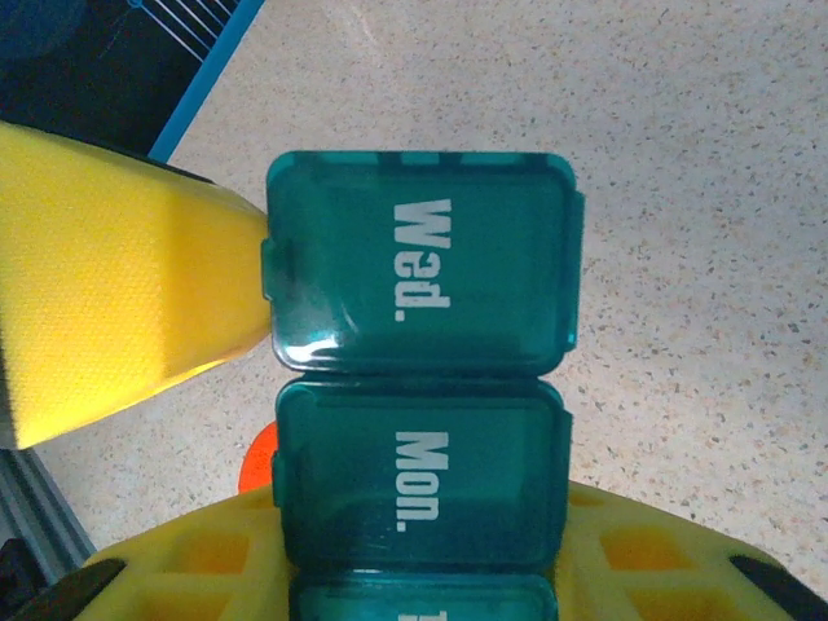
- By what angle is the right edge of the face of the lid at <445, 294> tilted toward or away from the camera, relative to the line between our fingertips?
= Away by 1°
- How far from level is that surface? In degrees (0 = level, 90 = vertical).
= 42°
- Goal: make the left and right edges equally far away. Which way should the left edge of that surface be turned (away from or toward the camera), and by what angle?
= Turn it away from the camera by 3°
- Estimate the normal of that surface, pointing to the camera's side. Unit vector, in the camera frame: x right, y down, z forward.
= (0.00, 0.12, -0.99)
